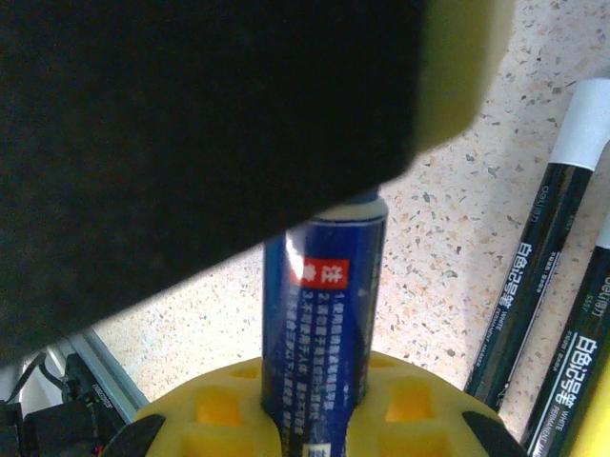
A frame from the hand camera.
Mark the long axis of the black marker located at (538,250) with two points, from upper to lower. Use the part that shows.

(606,79) and (478,401)

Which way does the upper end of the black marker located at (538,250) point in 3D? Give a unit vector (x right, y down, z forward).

(0.26, -0.95, -0.18)

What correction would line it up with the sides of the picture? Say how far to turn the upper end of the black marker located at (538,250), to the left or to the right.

Turn it to the left by 22°.

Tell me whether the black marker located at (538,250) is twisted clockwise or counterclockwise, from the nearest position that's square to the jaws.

Clockwise.

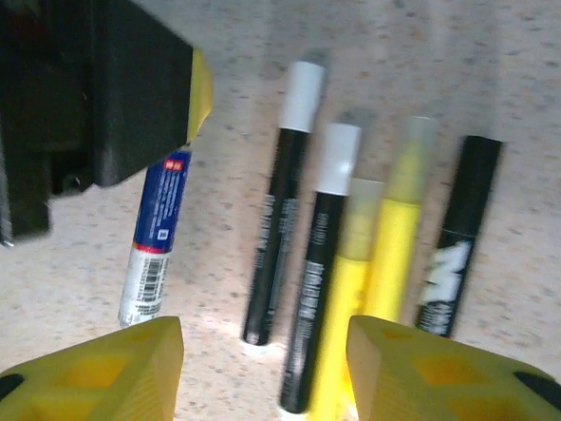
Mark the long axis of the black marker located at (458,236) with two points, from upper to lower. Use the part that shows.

(485,137) and (431,333)

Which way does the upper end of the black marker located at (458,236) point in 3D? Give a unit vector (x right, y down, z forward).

(0.22, -0.97, -0.11)

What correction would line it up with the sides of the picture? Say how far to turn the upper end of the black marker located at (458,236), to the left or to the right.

Turn it to the left by 15°.

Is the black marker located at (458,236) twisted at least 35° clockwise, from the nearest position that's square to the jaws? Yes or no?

No.

